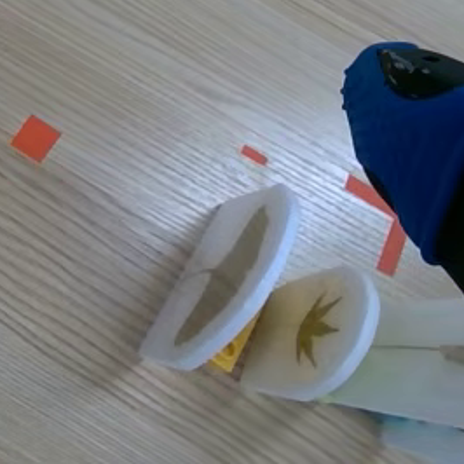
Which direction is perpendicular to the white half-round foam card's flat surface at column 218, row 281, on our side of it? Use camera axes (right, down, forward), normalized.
(-0.78, -0.56, -0.29)

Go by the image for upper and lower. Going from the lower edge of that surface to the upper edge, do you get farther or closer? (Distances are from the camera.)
farther

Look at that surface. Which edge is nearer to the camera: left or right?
right

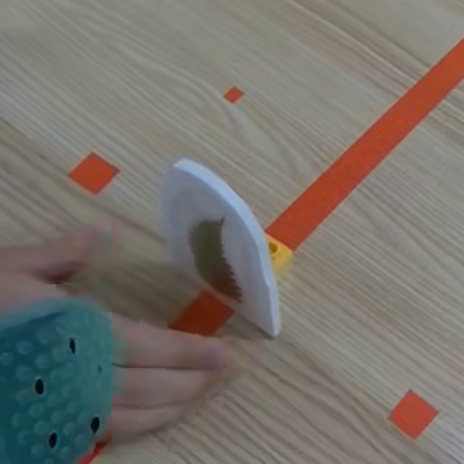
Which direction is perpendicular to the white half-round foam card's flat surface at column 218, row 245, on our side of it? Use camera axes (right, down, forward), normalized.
(-0.65, 0.66, -0.39)

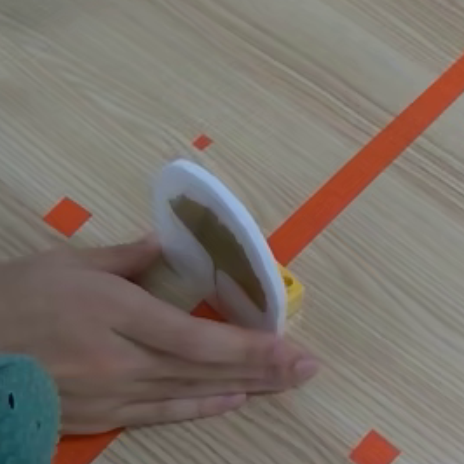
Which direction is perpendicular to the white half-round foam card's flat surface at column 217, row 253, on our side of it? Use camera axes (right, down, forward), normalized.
(-0.76, 0.50, -0.42)

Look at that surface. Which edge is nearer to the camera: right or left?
right

